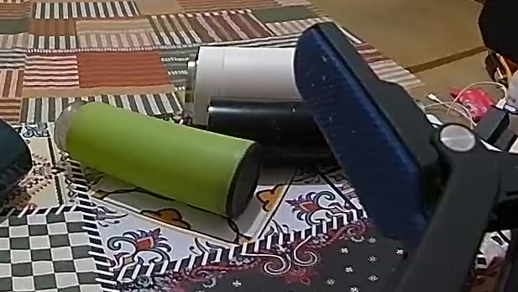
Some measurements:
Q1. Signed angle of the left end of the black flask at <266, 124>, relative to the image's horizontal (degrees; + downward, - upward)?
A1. -9

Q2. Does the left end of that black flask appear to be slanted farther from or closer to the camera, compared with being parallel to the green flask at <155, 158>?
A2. closer

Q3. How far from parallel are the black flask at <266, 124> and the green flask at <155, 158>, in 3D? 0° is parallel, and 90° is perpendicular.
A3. 25 degrees

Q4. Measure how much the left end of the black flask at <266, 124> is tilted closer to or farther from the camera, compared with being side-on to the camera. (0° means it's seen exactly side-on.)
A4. closer by 8 degrees

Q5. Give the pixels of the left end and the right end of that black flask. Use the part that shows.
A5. <204, 113> and <327, 132>

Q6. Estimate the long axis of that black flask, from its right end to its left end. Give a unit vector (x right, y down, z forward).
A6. (-0.97, -0.20, -0.14)

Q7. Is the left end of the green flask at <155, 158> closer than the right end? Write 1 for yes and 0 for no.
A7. 0

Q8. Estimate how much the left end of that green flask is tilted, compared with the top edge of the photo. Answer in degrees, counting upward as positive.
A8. 21

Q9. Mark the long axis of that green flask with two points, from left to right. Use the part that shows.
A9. <58, 117> and <254, 192>

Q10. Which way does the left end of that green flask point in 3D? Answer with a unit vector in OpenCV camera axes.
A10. (-0.91, -0.30, 0.28)

